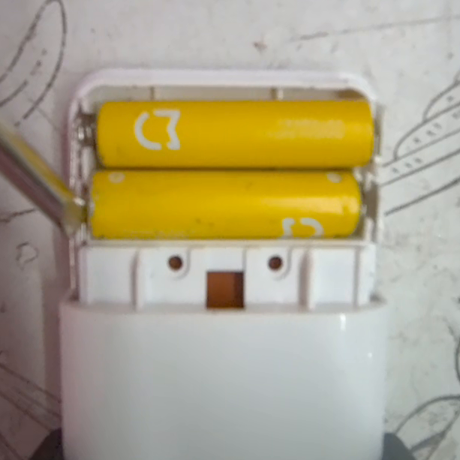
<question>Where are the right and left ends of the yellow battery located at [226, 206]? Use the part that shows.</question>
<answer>[362, 206] and [89, 205]</answer>
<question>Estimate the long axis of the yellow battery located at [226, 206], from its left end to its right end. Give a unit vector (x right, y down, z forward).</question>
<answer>[1.00, 0.00, 0.07]</answer>
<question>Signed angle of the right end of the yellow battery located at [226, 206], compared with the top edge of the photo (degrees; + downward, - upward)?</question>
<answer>0</answer>
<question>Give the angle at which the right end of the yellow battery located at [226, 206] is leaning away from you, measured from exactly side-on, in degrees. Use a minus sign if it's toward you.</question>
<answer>4</answer>
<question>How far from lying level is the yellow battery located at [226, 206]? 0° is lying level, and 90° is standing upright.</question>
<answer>1 degree.</answer>
